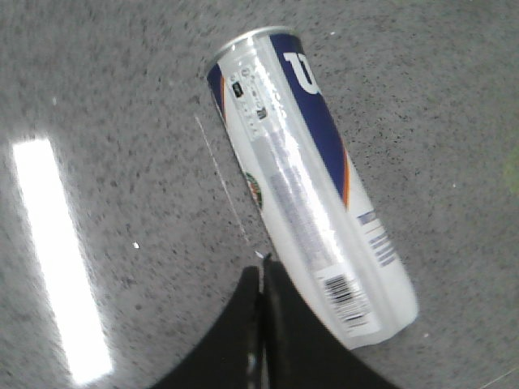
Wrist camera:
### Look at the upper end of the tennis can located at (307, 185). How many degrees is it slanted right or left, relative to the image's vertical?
left by 26°

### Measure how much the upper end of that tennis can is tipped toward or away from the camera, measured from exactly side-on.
away from the camera by 3°

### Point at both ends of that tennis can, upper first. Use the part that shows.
(236, 38) and (382, 340)

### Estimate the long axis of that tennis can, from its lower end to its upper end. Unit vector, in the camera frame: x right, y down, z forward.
x=-0.42, y=-0.90, z=0.07

